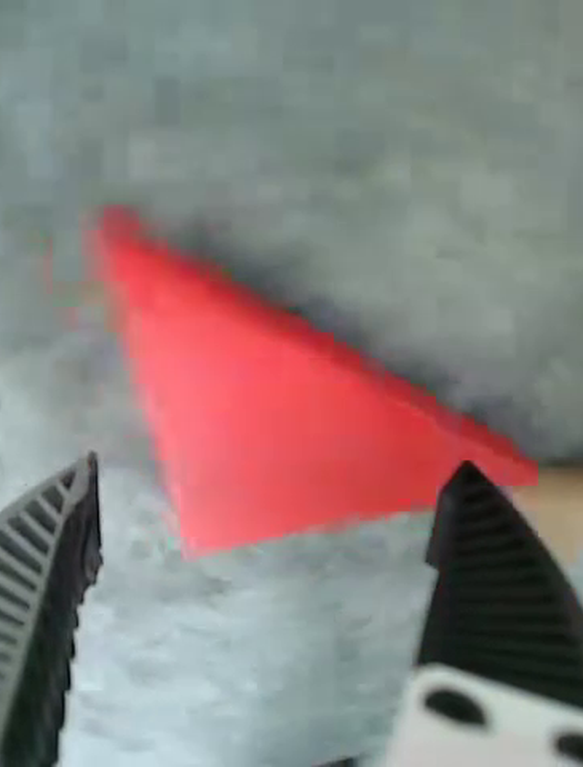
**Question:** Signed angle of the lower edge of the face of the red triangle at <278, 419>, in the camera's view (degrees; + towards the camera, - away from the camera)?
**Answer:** -41

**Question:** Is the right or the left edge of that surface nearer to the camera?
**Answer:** the left edge

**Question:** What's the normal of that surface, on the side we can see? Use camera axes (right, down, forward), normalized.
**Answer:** (0.23, 0.60, -0.76)

